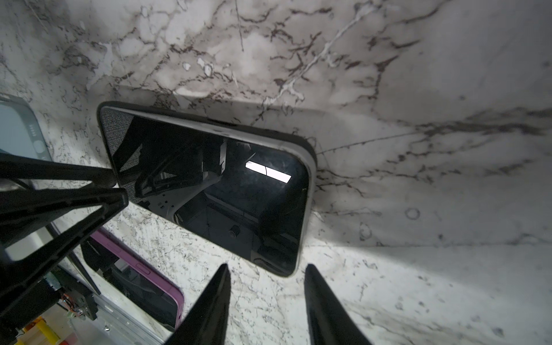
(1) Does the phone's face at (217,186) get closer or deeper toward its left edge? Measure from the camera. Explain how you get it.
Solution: Normal (right, down, forward): (-0.36, 0.42, -0.83)
Result: deeper
